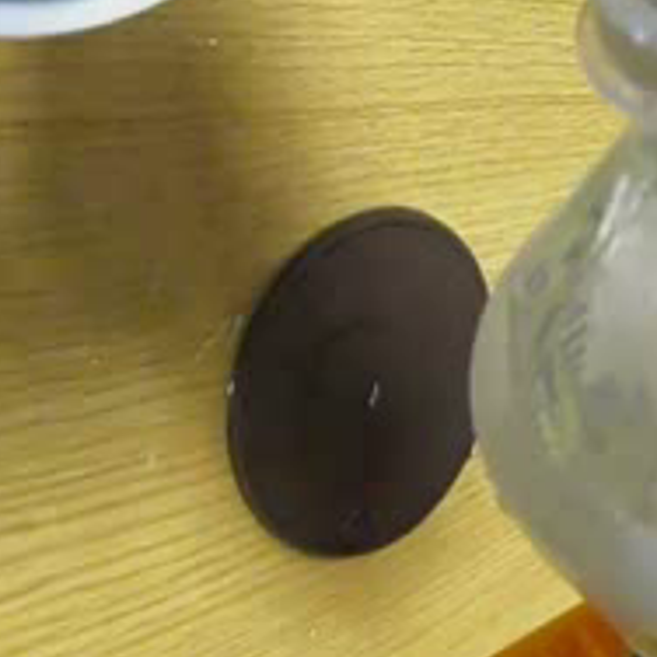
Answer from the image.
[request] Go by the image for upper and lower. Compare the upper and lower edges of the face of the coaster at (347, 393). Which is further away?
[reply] lower
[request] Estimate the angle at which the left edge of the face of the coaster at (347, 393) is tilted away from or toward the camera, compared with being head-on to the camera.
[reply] toward by 49 deg
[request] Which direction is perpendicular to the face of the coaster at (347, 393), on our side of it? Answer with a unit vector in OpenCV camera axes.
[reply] (0.72, 0.18, -0.67)
